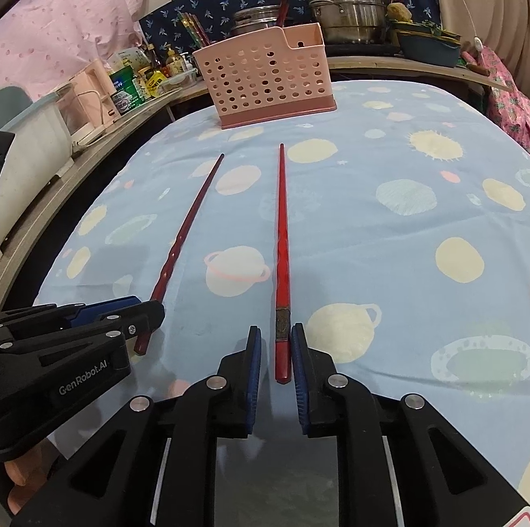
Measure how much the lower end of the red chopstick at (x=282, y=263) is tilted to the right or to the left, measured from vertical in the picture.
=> 0°
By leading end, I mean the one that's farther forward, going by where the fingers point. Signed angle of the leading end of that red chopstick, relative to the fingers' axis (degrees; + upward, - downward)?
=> 37
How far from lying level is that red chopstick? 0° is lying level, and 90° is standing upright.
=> 2°
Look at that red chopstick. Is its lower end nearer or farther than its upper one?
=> nearer
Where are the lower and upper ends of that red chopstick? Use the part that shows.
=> (x=282, y=383) and (x=281, y=144)
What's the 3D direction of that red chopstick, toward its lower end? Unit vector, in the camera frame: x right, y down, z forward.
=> [-0.04, 0.77, -0.64]
